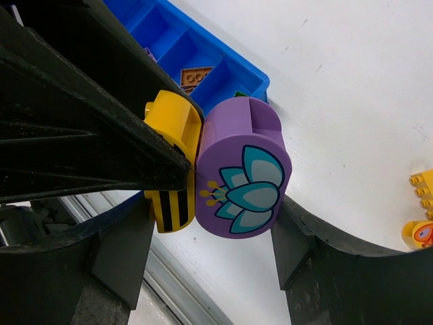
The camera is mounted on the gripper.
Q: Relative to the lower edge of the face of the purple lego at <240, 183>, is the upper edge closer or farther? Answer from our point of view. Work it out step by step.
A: Normal (right, down, forward): [-0.06, 0.61, -0.79]
Result: Closer
